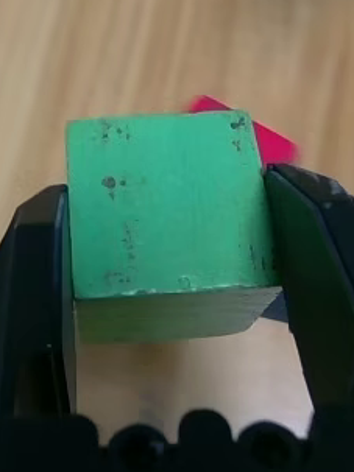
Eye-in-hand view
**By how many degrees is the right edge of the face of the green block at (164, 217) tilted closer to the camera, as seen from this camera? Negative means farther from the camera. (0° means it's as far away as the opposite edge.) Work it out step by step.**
Normal (right, down, forward): x=0.12, y=-0.36, z=-0.93
Result: -6

